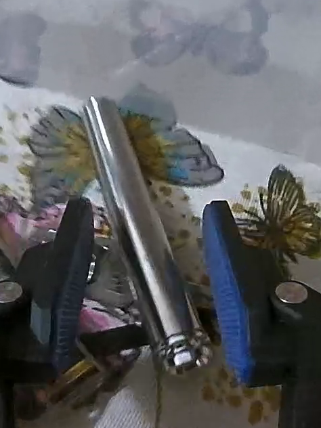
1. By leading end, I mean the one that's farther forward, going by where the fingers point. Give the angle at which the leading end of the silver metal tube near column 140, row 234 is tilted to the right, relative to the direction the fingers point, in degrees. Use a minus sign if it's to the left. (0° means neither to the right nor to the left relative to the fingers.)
-19
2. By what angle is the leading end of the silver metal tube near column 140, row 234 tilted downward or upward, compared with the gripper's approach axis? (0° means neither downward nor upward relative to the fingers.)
Up by 30°
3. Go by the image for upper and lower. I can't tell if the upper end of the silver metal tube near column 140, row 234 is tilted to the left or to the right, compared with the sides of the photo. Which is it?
Left
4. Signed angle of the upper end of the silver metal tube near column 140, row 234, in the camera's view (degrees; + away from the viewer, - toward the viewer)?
31
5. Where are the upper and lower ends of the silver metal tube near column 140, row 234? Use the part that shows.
column 96, row 95 and column 187, row 371
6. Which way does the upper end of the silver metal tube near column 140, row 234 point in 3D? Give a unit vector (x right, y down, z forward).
(-0.30, -0.82, 0.48)
